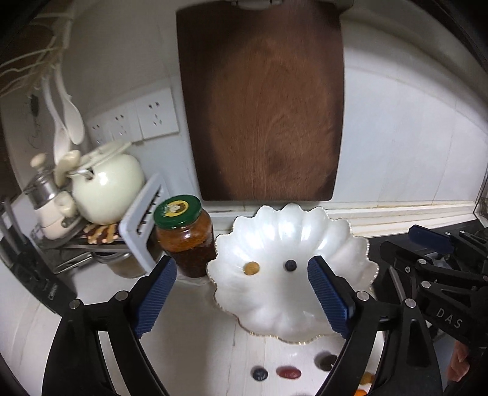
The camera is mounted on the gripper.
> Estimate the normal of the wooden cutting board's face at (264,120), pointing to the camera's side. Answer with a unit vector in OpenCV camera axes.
[-0.09, 0.55, -0.83]
